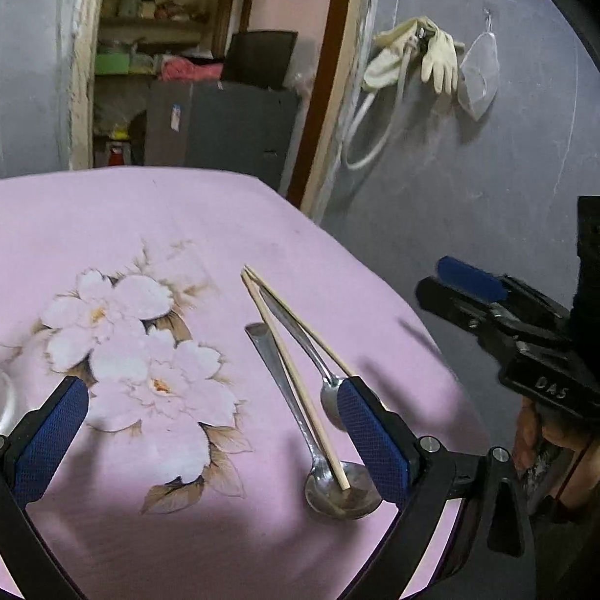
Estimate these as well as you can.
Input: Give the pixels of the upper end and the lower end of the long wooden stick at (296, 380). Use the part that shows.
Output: (243, 270) and (344, 490)
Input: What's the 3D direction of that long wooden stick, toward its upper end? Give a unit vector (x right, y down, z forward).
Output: [-0.43, -0.68, 0.60]
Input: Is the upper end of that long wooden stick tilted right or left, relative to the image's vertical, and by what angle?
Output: Left by 25°.
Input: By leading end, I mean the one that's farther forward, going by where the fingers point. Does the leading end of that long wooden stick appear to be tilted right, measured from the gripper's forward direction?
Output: No.
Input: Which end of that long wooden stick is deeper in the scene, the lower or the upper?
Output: The upper end.
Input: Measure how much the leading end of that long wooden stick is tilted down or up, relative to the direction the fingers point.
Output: Up by 28°.
